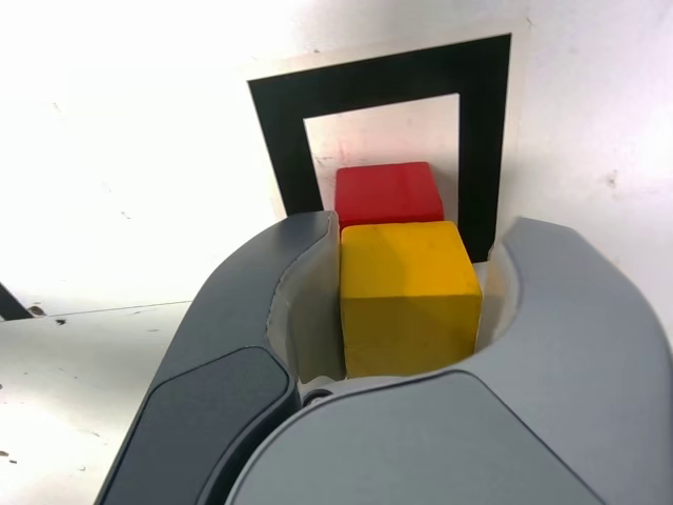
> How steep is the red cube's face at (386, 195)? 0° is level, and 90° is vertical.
89 degrees
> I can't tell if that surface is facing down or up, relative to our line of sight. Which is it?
up
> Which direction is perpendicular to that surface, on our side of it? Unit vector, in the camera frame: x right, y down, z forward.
(-0.11, -0.76, -0.64)
